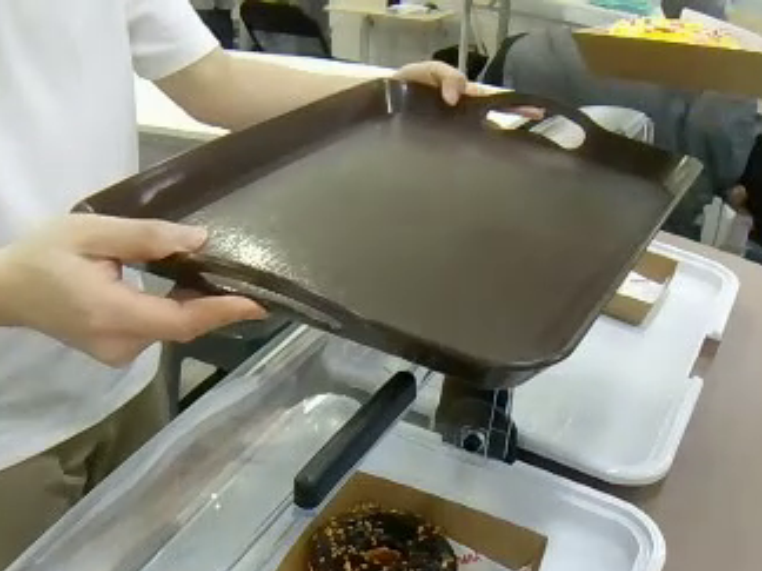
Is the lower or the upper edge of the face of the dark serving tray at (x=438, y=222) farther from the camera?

upper

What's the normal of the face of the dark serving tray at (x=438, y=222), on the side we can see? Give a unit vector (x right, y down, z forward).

(0.05, -0.87, -0.50)

